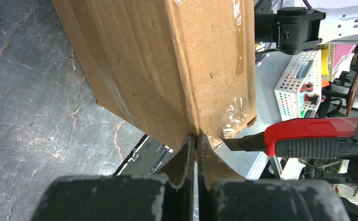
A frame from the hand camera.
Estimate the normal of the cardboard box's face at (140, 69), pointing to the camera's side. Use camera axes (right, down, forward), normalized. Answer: x=-0.73, y=0.46, z=-0.51
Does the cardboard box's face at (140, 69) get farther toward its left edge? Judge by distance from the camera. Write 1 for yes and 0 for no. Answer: 1
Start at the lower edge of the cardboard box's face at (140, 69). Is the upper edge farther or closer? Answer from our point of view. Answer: Closer.
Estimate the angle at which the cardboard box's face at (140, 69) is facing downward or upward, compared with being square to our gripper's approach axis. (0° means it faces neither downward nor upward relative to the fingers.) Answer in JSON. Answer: {"direction": "up", "degrees": 12}
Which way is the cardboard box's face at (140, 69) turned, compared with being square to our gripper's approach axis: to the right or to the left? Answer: Left.
